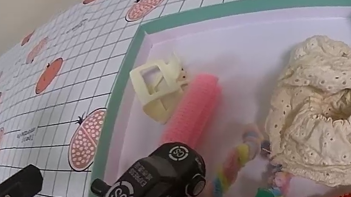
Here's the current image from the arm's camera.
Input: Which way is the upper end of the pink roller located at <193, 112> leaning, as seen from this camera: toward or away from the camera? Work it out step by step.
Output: Ends: upper <214, 75>; lower <173, 150>
Axis, lower to upper (right, down, forward): x=0.49, y=-0.81, z=0.33
Result: away
